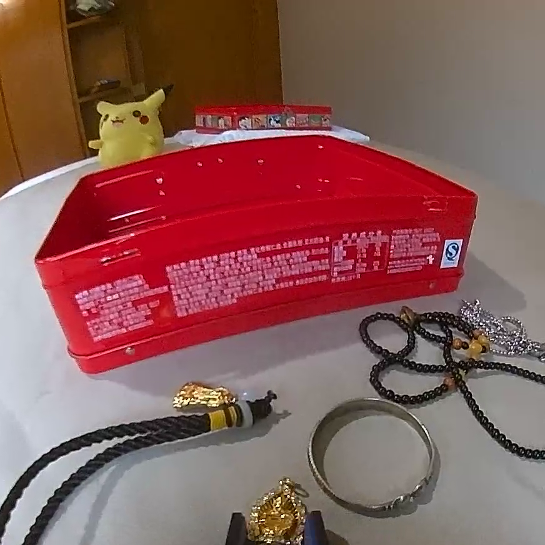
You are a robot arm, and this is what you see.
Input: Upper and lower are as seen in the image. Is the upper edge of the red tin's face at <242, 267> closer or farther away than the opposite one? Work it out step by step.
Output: Normal (right, down, forward): [0.32, 0.41, -0.85]
Result: Closer
